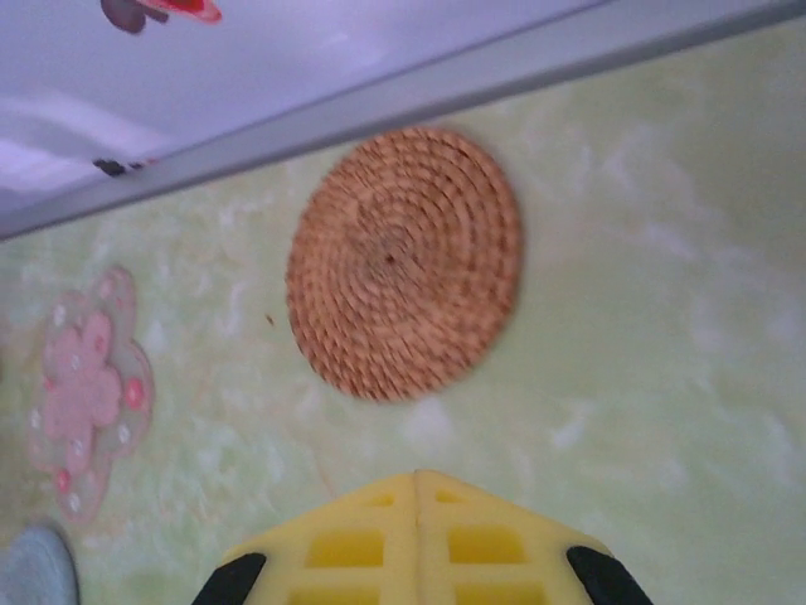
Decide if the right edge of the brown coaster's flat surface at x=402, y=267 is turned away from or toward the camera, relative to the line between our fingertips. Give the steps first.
Normal (right, down, forward): (-0.55, -0.14, -0.82)
Line between the fingertips: (1.00, -0.03, -0.02)
Result: Toward the camera.
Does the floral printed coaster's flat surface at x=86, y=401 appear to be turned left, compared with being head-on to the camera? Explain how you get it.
Normal (right, down, forward): (-0.55, -0.15, -0.82)
Result: Yes.
